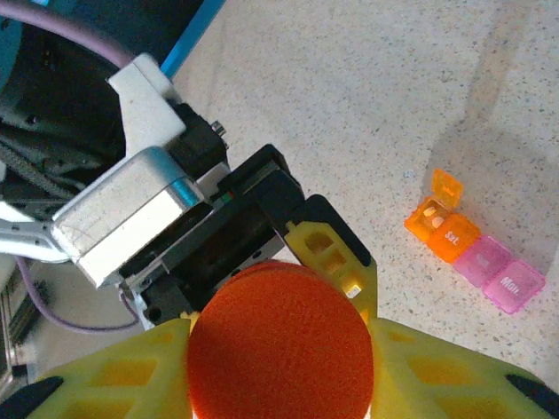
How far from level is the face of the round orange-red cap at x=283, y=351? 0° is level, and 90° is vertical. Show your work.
Normal (right, down, forward): x=0.02, y=-0.17, z=-0.99
Up: x=-0.56, y=-0.20, z=-0.81
Result: 35 deg.
